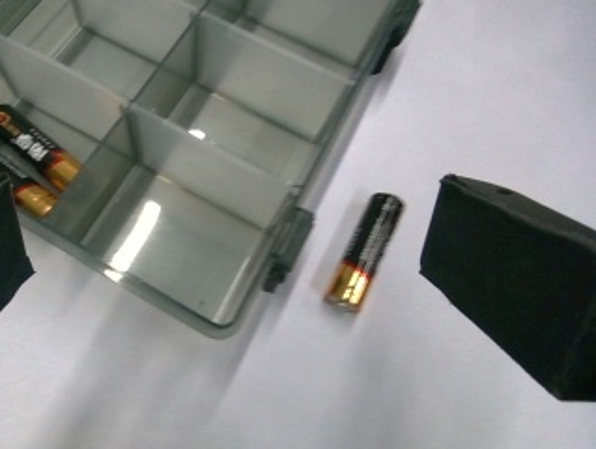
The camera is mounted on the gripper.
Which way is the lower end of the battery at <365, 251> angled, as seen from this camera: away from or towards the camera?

towards

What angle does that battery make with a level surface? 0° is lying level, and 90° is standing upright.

2 deg

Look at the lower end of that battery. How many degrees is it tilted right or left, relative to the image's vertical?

24 deg left

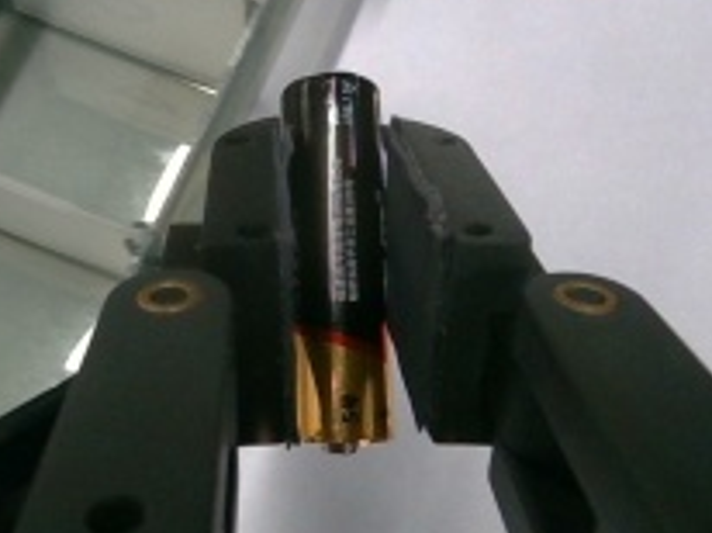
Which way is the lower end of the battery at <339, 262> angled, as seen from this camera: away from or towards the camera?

towards

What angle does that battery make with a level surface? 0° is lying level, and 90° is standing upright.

5 deg

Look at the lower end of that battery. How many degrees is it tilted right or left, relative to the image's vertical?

1 deg right

